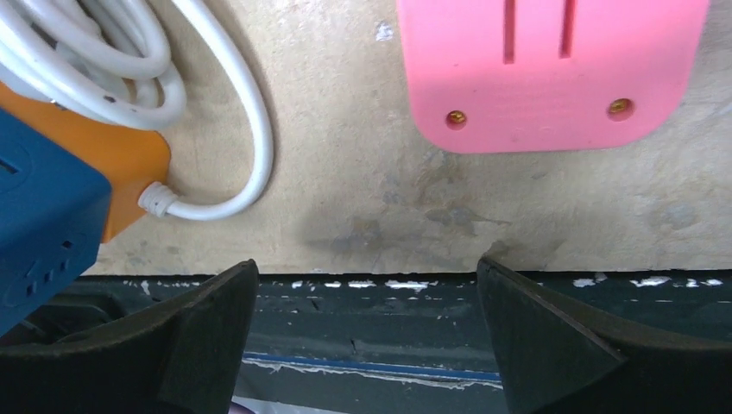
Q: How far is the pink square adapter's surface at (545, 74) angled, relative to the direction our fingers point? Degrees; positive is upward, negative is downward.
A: 11
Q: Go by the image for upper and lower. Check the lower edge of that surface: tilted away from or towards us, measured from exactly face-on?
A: away
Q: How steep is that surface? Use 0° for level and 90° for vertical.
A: 3°
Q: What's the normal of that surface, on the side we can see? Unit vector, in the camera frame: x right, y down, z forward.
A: [-0.28, 0.55, -0.79]
